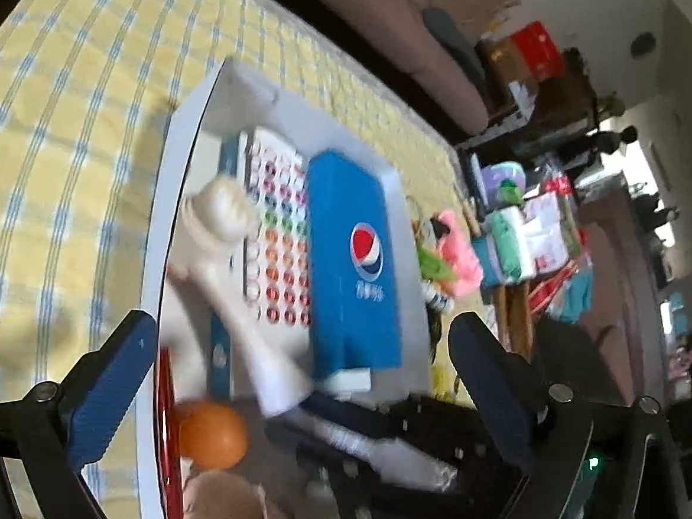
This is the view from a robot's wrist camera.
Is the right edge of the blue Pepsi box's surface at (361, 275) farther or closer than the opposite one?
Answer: farther
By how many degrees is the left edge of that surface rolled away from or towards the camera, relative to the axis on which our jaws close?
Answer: 43° towards
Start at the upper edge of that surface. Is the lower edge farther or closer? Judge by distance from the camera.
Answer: closer
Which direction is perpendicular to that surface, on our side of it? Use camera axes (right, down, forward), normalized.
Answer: [0.76, -0.23, -0.60]
